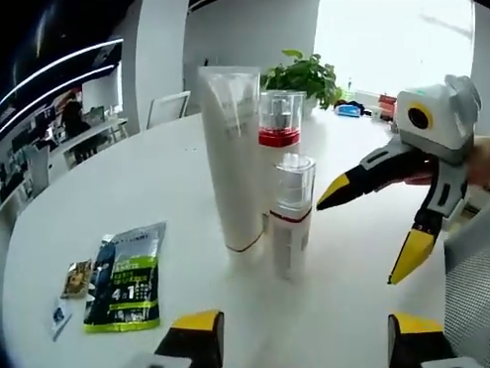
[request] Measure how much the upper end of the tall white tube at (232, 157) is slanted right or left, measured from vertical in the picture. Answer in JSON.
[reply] {"direction": "left", "degrees": 6}
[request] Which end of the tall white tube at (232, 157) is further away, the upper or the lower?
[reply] The lower end.
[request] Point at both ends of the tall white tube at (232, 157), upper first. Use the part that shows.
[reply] (227, 64) and (246, 251)
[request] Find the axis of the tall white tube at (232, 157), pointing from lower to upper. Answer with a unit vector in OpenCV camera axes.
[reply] x=-0.11, y=-0.88, z=-0.46
